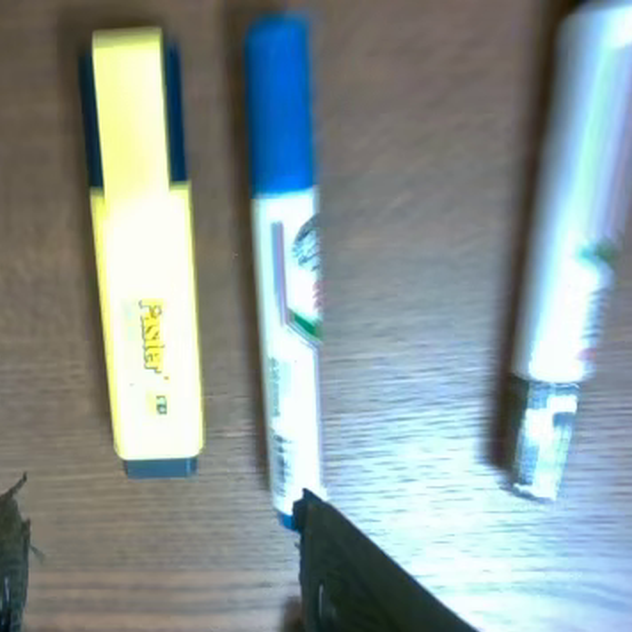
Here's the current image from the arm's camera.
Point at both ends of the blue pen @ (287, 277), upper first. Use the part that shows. (274, 15) and (298, 528)
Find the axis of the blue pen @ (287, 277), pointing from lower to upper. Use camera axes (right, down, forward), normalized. x=-0.03, y=-0.95, z=-0.32
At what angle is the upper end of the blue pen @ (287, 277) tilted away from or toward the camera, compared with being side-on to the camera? 18 degrees toward the camera
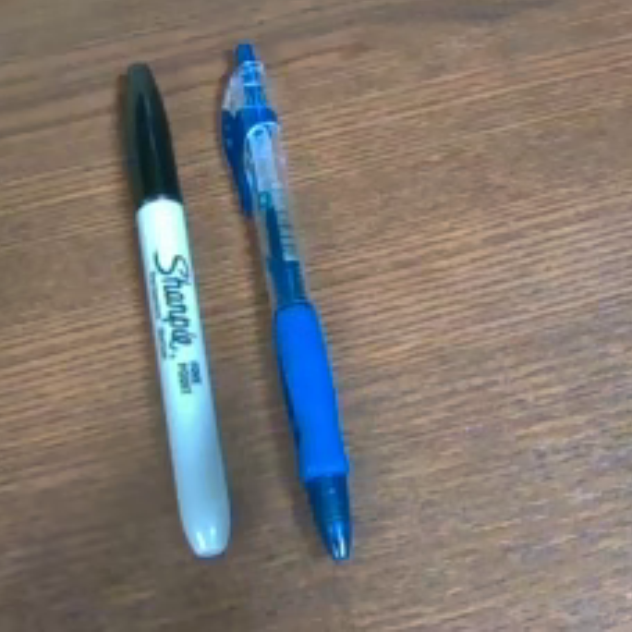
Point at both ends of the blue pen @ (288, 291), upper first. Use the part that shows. (234, 46) and (347, 557)
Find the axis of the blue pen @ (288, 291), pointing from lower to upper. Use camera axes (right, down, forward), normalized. x=-0.21, y=-0.87, z=0.44
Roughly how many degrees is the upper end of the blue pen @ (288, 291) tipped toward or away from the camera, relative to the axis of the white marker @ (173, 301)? 2 degrees away from the camera
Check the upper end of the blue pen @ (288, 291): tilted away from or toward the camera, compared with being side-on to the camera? Away from the camera
